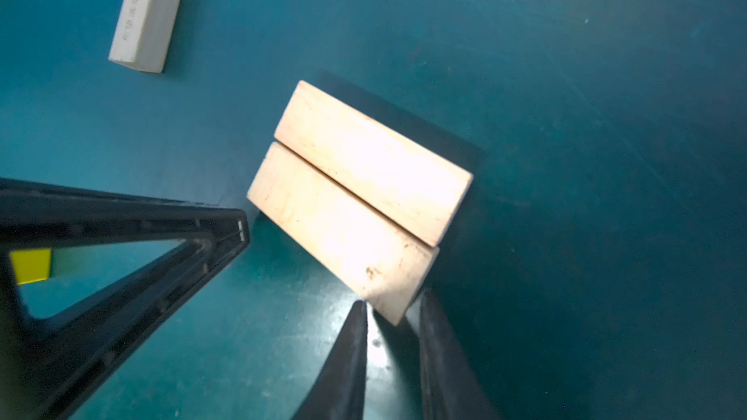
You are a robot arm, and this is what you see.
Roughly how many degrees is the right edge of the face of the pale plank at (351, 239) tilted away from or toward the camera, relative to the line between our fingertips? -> toward by 18°
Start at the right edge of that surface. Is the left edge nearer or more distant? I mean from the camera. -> more distant
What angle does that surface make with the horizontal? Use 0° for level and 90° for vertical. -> 2°
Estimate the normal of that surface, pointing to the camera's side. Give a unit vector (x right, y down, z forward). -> (-0.36, 0.00, -0.93)
